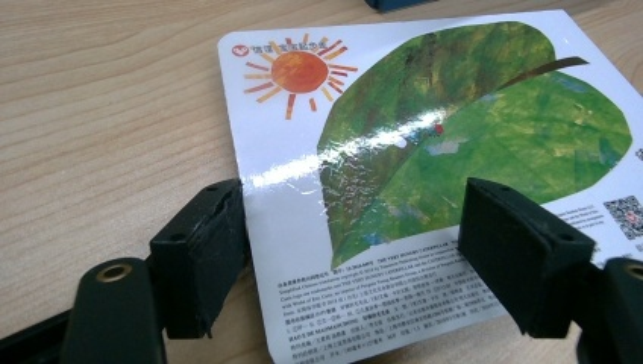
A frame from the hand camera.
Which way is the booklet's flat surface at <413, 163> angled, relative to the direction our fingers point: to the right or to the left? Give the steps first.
Normal (right, down, forward): [0.12, -0.45, -0.89]
Fingers: [0.00, -0.30, 0.95]
Result: Right

